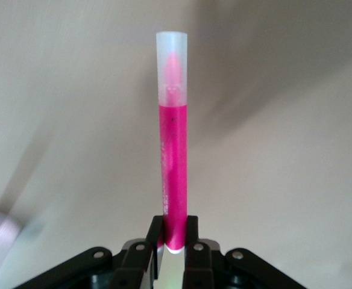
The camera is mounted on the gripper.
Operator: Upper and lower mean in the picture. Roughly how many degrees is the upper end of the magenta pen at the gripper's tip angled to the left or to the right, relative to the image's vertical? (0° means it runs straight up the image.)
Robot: to the left by 1°
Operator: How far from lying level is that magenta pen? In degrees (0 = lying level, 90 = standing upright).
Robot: 26°
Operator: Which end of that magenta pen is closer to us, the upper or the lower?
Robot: the upper end
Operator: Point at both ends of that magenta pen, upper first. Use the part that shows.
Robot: [171, 31] and [175, 253]
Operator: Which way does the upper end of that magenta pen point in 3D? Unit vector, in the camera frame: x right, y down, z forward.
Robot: x=-0.02, y=-0.97, z=-0.25
